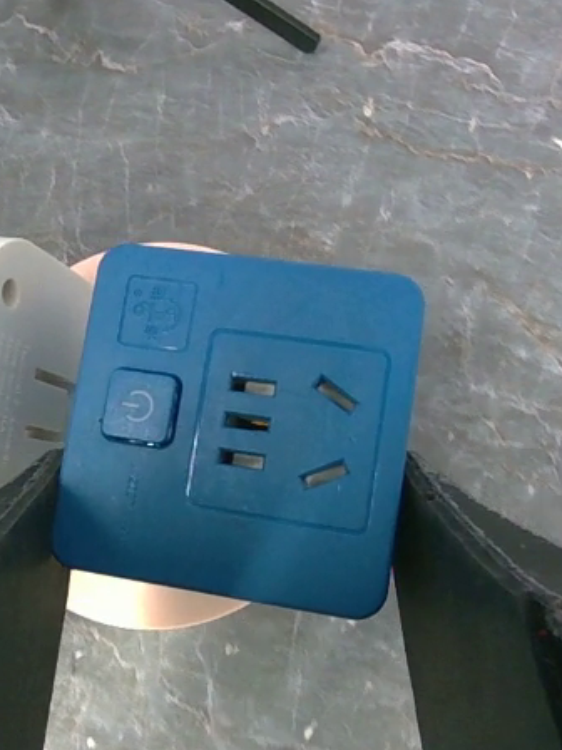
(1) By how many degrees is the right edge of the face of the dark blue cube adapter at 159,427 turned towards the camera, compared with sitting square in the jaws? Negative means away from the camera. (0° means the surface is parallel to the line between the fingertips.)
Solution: 6
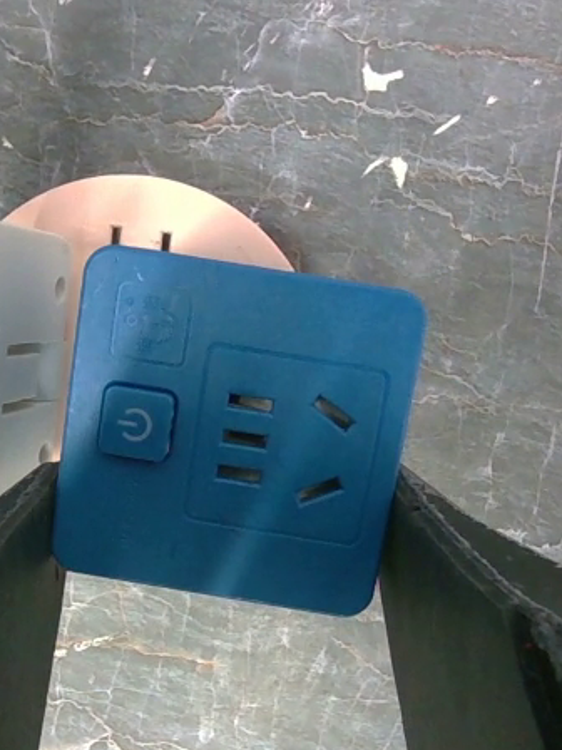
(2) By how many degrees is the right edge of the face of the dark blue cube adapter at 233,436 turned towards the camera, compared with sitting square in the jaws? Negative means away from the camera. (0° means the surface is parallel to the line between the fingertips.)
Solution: 2
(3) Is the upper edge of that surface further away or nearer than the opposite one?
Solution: Nearer.
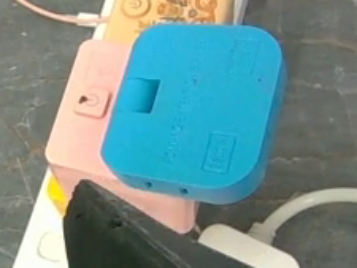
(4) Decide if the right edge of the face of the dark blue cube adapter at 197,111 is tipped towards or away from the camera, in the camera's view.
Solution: Towards the camera.
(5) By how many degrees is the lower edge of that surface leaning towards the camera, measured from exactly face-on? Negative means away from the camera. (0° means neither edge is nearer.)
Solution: 26
